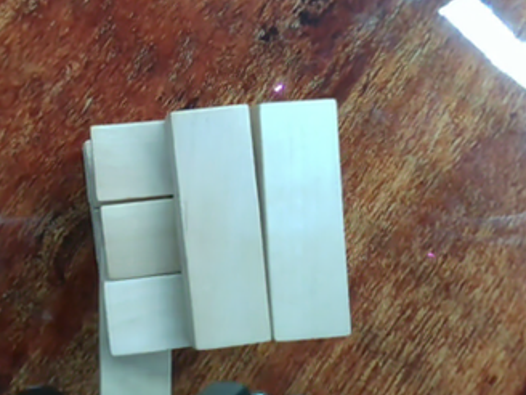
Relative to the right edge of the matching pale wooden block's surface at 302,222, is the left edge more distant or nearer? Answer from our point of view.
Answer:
nearer
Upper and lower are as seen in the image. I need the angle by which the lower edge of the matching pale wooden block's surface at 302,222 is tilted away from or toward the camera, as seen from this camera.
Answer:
2° away from the camera
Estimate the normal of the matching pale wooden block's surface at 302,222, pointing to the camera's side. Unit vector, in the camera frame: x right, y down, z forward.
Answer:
x=0.23, y=0.01, z=-0.97
